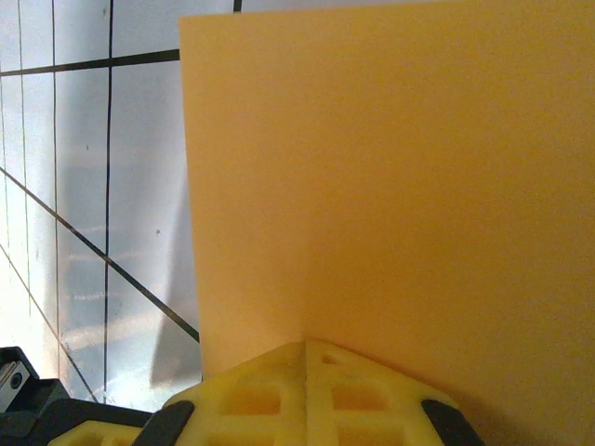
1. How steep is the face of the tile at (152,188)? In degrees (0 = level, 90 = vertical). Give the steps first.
Normal (right, down, forward): x=-0.69, y=0.07, z=-0.72
Up: x=-0.69, y=0.07, z=-0.72
Result: 0°
